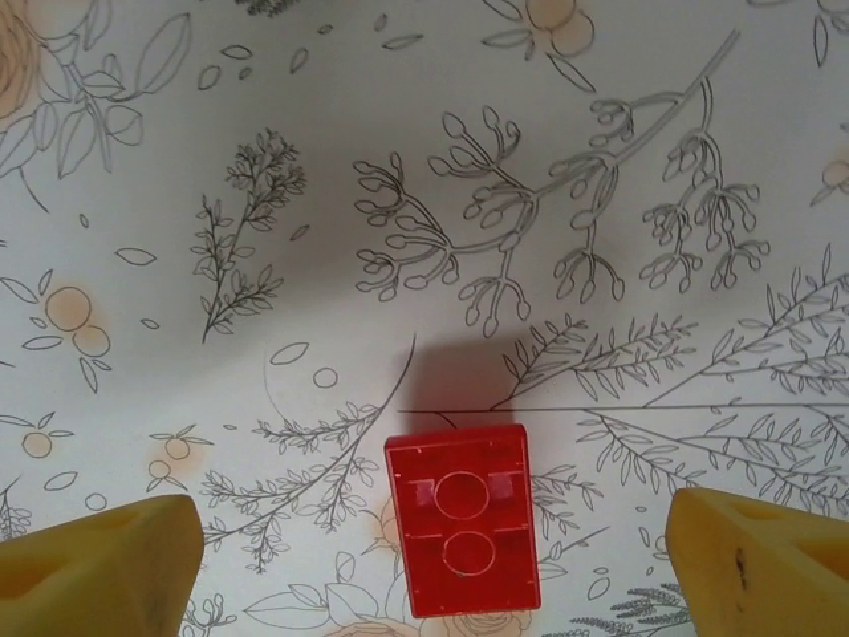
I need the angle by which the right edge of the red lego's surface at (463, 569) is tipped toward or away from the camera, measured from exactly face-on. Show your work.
Normal (right, down, forward): (-0.06, 0.22, -0.97)
Result: 0 degrees.
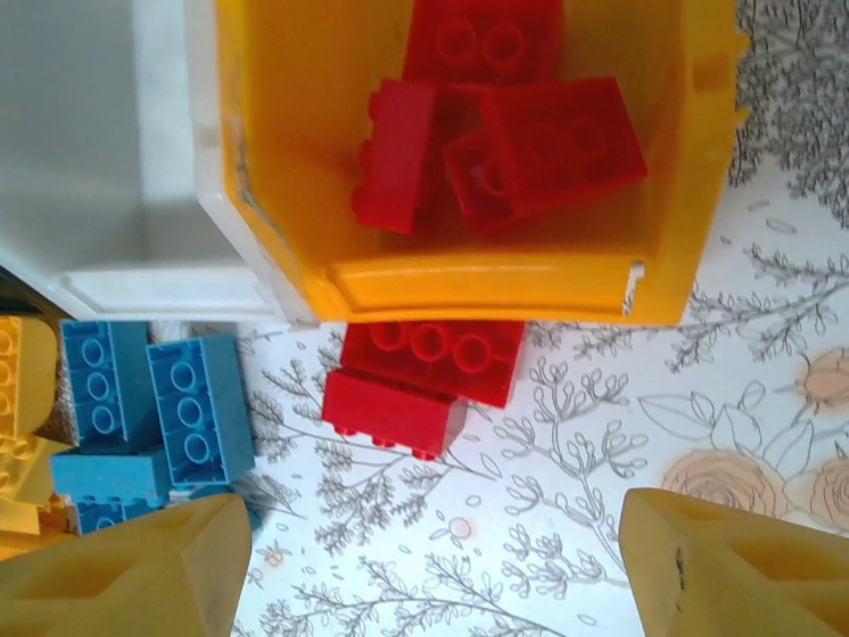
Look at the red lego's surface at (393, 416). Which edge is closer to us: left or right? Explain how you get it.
Normal (right, down, forward): (-0.33, 0.09, -0.94)
Result: The right edge.
